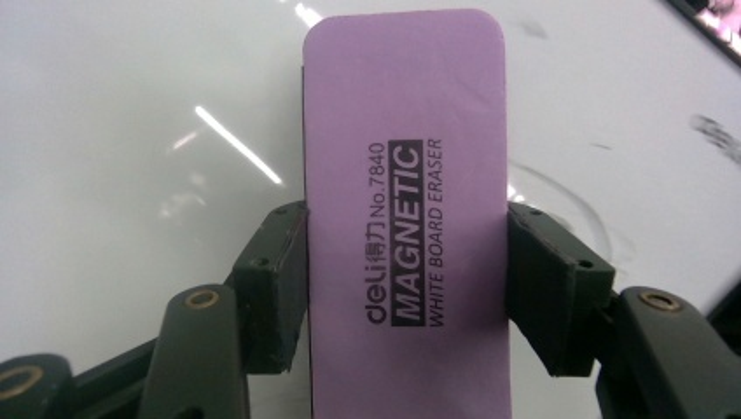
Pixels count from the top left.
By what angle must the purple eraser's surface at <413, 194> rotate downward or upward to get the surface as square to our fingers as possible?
turn it downward by 15 degrees

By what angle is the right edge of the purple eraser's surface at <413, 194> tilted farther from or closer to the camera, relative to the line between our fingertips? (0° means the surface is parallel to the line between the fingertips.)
closer to the camera by 5 degrees

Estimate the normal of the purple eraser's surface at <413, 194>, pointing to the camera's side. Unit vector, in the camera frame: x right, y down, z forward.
(-0.07, 0.06, -1.00)

